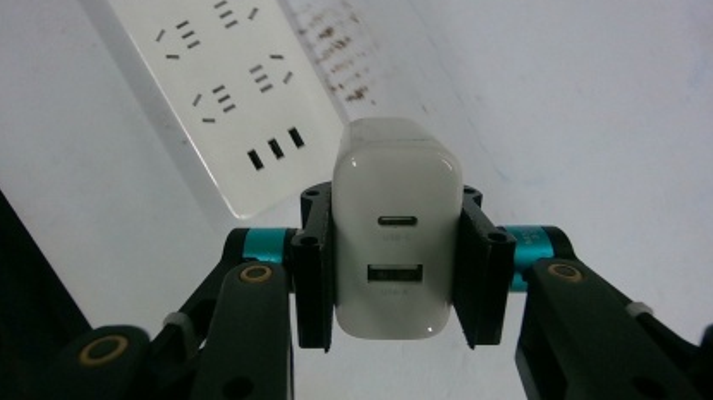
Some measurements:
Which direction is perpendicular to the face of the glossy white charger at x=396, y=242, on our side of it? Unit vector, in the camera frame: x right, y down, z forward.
(0.02, 0.30, -0.95)
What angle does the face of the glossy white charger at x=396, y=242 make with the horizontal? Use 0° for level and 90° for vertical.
12 degrees
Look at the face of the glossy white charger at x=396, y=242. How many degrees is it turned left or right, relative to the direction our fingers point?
left by 1 degree
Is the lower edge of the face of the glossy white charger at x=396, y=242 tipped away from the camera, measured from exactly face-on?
yes
